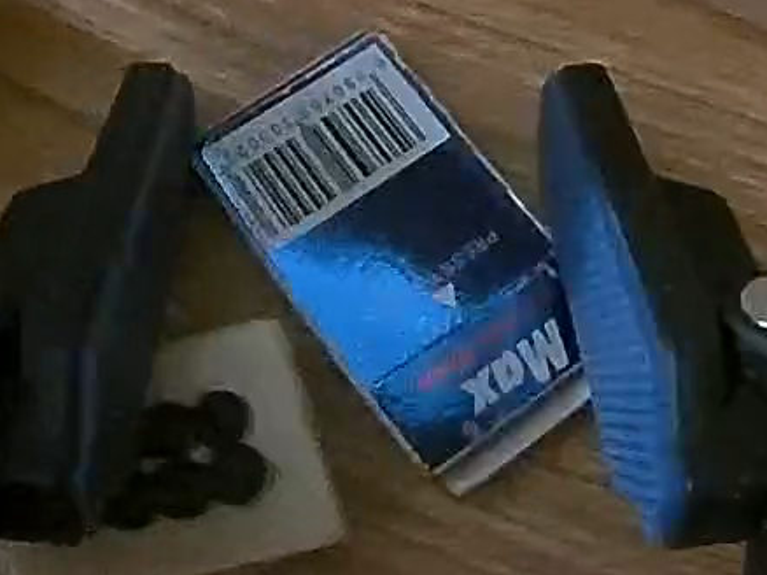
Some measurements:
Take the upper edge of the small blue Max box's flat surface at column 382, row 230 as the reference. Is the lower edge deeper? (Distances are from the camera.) no
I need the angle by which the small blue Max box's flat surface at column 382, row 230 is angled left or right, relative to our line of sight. left by 2°
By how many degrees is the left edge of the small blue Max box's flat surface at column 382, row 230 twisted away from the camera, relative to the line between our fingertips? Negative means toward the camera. 4
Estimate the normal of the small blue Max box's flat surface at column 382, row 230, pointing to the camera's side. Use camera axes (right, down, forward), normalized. [-0.04, -0.18, -0.98]
